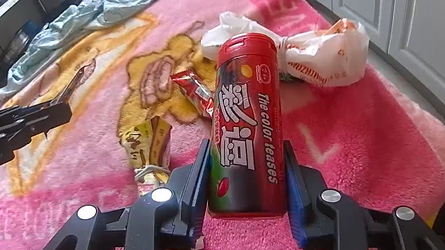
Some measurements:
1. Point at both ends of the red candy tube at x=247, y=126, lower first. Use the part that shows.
x=245, y=219 and x=248, y=32
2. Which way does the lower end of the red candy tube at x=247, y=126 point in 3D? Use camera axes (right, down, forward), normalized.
(-0.06, 0.92, -0.39)
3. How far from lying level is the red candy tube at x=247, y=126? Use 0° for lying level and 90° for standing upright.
12 degrees.
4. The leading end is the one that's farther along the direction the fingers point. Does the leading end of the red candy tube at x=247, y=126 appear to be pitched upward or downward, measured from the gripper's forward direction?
Up.
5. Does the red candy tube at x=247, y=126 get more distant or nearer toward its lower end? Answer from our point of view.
Nearer.
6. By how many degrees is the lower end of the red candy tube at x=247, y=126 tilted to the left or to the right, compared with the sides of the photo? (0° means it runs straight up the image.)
1 degree left.
